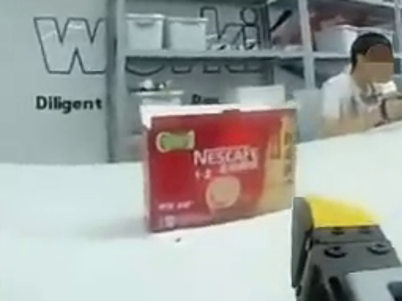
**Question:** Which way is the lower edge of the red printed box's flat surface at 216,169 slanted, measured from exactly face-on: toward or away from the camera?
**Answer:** Away from the camera.

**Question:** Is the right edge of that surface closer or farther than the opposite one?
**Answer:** Farther.

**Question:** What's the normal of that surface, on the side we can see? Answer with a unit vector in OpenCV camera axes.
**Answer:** [0.37, 0.15, -0.92]

